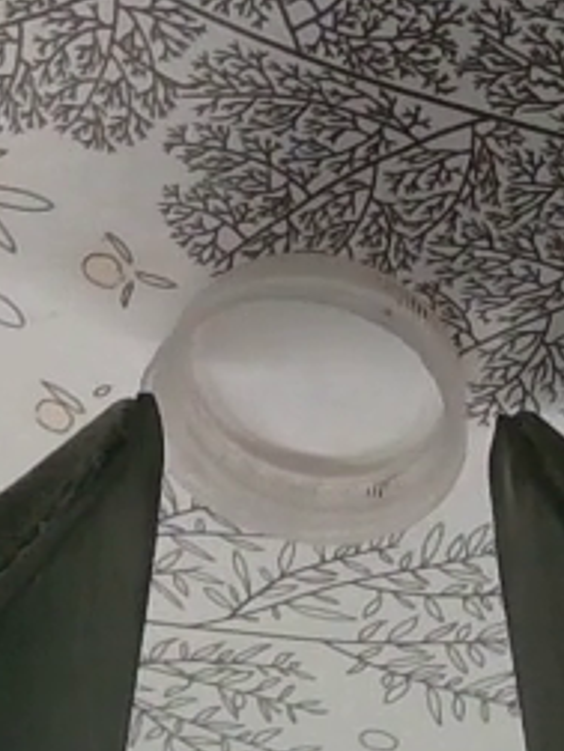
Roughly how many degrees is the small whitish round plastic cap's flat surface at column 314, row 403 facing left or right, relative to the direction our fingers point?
left by 9 degrees
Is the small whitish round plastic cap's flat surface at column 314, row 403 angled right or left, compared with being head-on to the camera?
left
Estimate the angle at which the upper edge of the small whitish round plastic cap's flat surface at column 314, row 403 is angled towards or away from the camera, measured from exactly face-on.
towards by 36 degrees
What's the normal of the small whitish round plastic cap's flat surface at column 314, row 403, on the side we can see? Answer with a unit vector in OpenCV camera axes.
x=-0.19, y=0.56, z=-0.81
